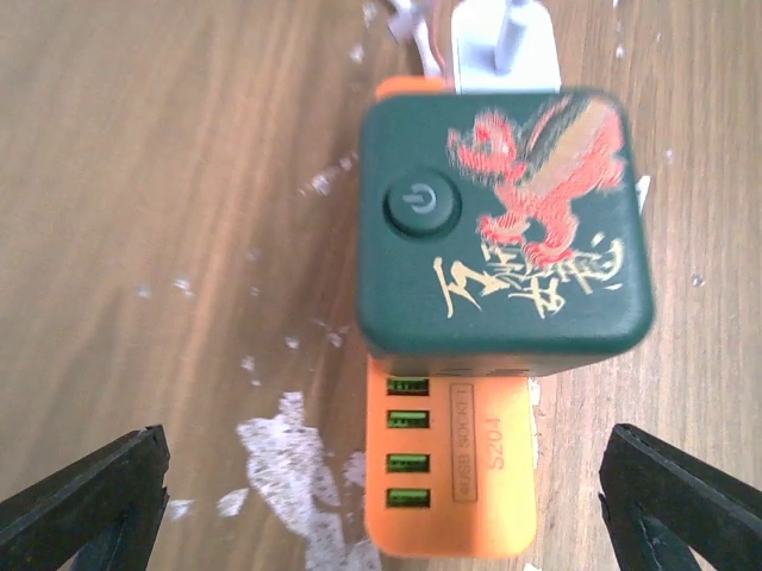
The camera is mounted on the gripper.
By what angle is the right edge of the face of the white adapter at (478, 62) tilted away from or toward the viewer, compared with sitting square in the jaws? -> 3° toward.
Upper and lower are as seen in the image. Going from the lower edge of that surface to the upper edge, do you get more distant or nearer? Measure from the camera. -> More distant.
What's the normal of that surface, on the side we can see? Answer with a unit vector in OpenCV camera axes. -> x=-0.06, y=-0.29, z=-0.96
